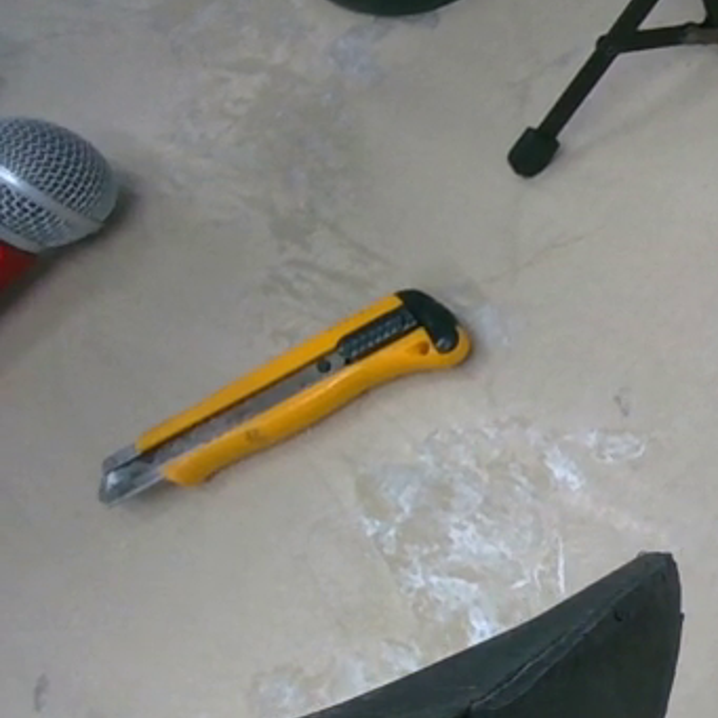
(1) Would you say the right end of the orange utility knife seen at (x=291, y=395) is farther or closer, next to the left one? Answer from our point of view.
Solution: closer
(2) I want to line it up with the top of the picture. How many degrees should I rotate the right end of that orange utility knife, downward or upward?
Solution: turn it 28° down
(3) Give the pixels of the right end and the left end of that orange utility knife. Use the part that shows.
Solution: (x=451, y=309) and (x=99, y=497)
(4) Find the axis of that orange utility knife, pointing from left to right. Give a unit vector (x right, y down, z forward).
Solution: [0.80, -0.50, -0.32]
